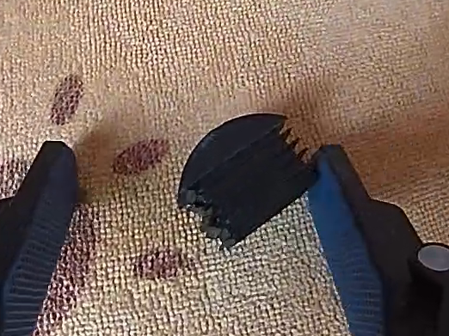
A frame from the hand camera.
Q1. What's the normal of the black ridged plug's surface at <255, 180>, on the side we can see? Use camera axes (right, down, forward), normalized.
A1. [0.20, 0.05, -0.98]

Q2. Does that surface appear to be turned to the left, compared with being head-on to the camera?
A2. no

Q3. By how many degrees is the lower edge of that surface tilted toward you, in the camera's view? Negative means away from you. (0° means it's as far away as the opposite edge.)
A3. -4

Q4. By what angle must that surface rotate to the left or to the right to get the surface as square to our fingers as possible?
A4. turn it left by 8°

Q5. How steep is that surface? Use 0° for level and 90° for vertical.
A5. 22°

